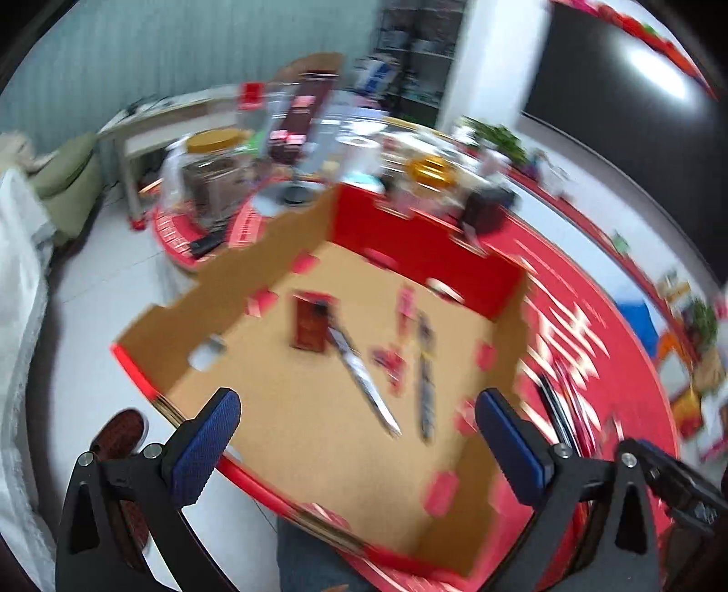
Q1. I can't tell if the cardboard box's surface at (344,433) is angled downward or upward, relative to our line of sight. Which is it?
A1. Upward

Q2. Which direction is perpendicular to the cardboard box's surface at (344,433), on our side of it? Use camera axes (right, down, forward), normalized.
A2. [0.18, -0.68, -0.71]

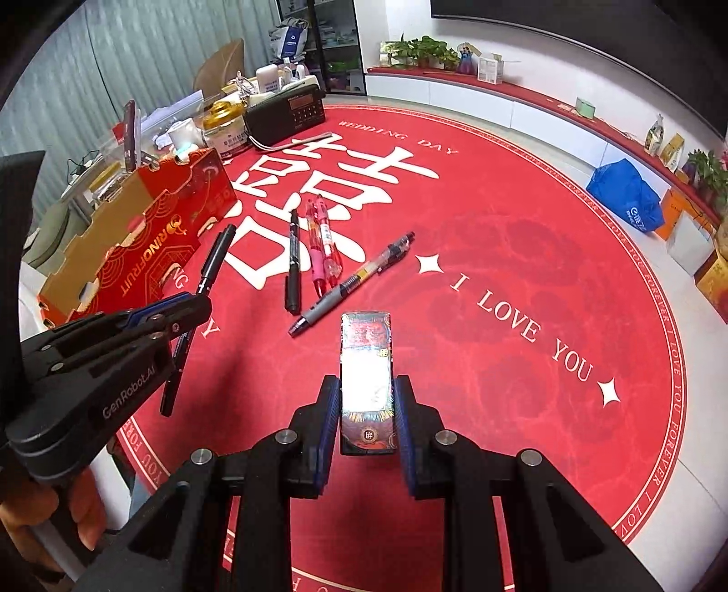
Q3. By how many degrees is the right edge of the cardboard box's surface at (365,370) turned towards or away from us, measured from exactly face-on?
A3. 1° towards us

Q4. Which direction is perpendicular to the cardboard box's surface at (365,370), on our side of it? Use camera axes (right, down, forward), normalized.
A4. [-0.03, -0.52, -0.85]

